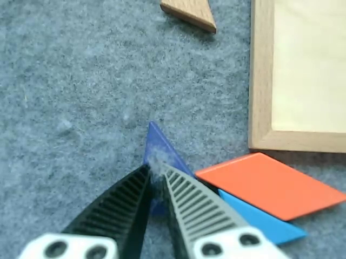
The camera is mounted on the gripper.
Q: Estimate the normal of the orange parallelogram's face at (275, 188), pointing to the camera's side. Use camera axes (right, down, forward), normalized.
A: x=-0.07, y=-0.05, z=-1.00
